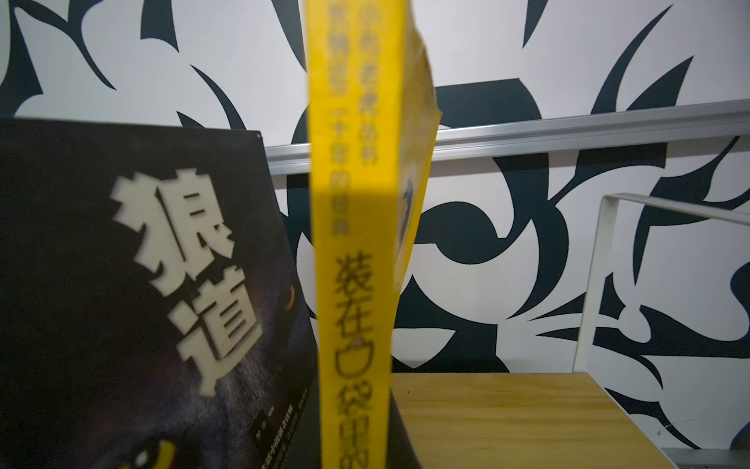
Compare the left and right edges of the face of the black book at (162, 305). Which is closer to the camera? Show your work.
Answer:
Normal (right, down, forward): [0.97, -0.09, -0.23]
Result: left
